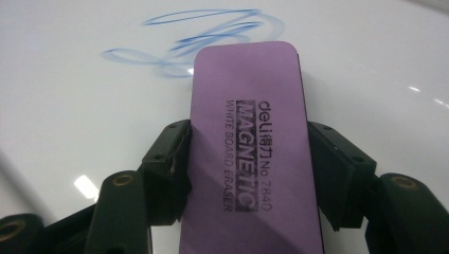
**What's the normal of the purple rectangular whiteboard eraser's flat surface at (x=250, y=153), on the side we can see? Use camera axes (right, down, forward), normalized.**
[-0.12, -0.31, -0.94]

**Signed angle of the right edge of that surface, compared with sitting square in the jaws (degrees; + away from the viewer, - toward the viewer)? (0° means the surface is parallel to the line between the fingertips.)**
-8

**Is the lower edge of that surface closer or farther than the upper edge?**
closer

